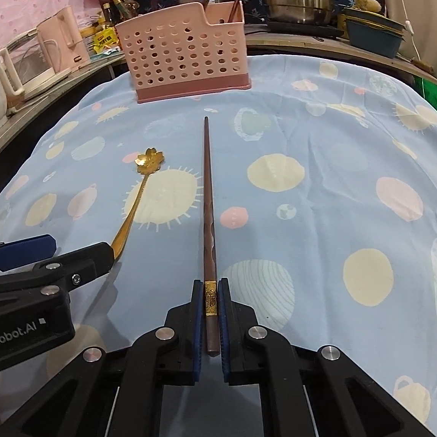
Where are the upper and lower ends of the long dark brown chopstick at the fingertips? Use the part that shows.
(206,116) and (212,356)
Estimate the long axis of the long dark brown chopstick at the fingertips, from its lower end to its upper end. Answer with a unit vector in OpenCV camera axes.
[-0.05, -0.73, 0.69]
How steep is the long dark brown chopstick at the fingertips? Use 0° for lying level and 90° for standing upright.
4°
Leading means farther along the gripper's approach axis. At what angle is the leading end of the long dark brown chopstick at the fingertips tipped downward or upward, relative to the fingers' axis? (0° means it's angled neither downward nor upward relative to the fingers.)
34° upward
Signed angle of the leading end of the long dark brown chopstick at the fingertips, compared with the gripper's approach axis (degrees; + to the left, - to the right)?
2
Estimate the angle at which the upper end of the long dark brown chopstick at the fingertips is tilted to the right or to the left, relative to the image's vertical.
2° to the left
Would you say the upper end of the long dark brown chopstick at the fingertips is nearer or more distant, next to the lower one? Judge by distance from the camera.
more distant
